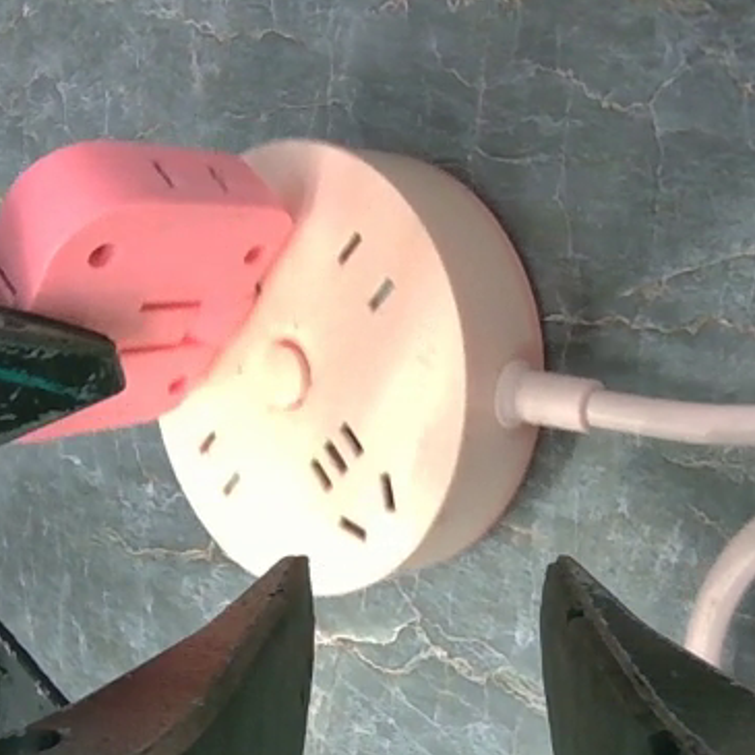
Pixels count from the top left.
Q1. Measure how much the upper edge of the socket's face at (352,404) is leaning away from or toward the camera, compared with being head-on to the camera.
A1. 7 degrees toward.

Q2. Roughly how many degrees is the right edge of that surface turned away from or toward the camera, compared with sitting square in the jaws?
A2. 36 degrees toward.

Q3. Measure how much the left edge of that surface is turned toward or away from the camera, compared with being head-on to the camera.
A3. 41 degrees away.

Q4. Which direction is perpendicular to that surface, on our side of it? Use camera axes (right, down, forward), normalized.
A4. [-0.64, 0.07, -0.77]

